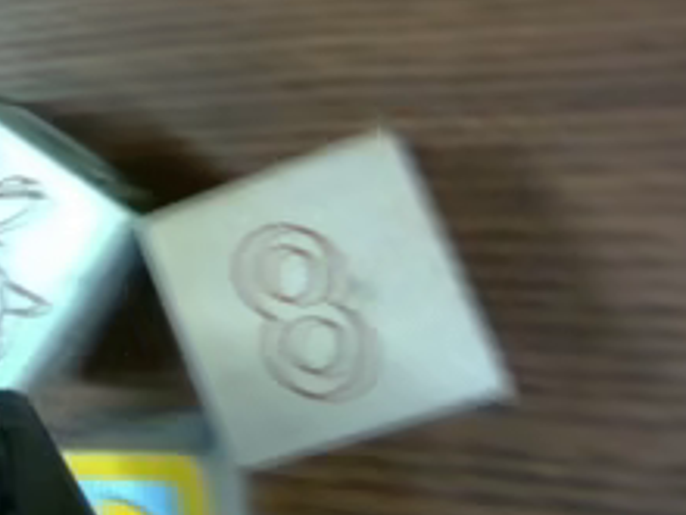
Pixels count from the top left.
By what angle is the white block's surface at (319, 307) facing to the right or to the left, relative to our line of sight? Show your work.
Normal (right, down, forward): [-0.01, 0.08, -1.00]
Result: 2 degrees to the left
